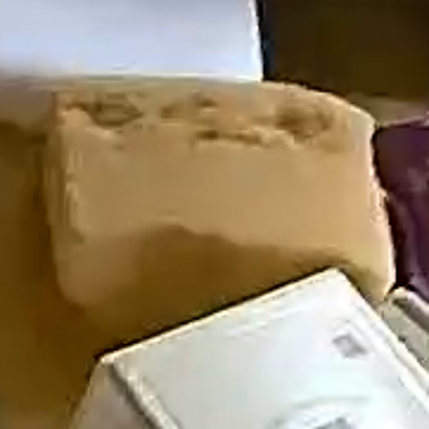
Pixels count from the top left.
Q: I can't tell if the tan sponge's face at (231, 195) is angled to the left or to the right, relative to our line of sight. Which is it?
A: right
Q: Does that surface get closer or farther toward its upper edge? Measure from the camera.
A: farther
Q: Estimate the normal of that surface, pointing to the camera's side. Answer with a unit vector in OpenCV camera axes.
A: x=0.23, y=-0.73, z=-0.64
